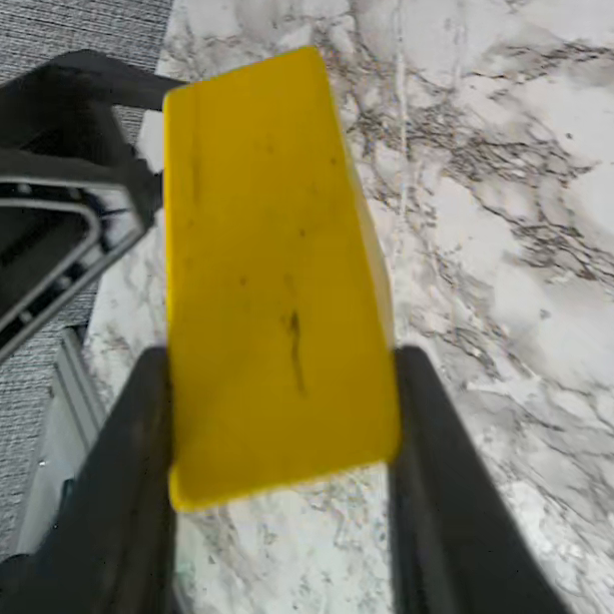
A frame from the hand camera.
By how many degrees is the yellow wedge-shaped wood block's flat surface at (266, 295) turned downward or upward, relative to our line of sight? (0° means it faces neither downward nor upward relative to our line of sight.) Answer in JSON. {"direction": "up", "degrees": 21}
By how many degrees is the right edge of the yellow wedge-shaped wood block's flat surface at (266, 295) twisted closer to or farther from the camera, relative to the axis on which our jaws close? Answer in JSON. {"direction": "closer", "degrees": 13}
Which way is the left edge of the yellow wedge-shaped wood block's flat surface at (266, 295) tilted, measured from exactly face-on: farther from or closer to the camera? Farther
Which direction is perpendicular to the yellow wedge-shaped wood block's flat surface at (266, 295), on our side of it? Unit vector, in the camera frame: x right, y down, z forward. [-0.21, -0.33, -0.92]
